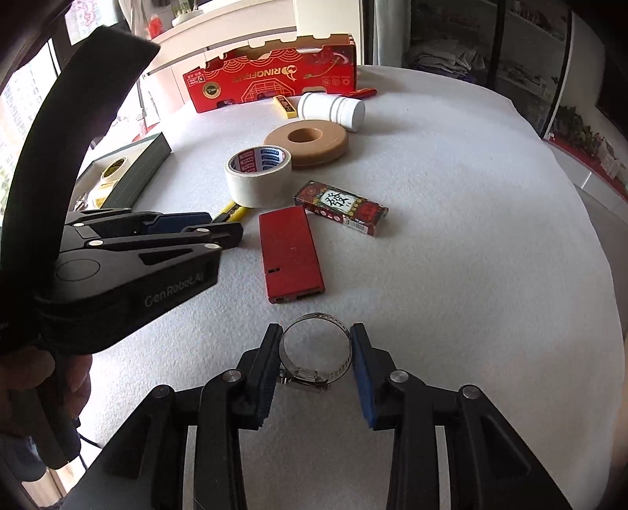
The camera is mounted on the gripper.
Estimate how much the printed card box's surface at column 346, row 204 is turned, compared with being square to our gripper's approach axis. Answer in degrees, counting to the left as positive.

7

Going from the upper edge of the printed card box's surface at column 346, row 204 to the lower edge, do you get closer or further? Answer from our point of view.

closer

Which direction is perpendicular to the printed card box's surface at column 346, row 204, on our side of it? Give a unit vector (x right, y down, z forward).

(-0.09, -0.54, -0.84)

